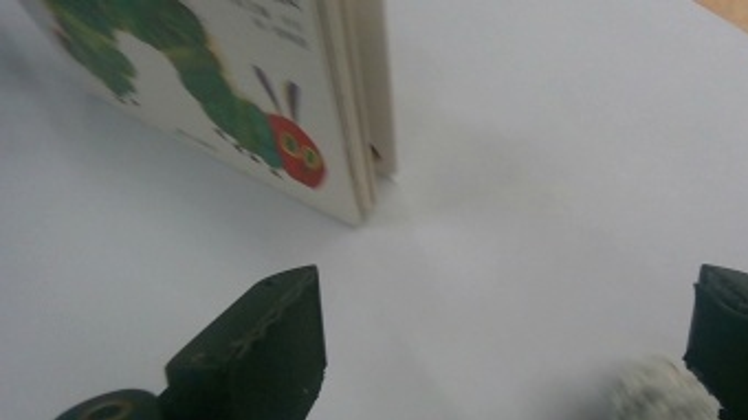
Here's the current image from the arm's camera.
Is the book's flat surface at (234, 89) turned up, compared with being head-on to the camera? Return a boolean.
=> False
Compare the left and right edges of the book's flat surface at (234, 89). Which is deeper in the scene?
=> The left edge.
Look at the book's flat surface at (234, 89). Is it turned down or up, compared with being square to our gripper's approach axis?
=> Down.
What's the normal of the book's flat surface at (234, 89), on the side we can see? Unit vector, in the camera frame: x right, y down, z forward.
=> [-0.55, 0.67, -0.49]
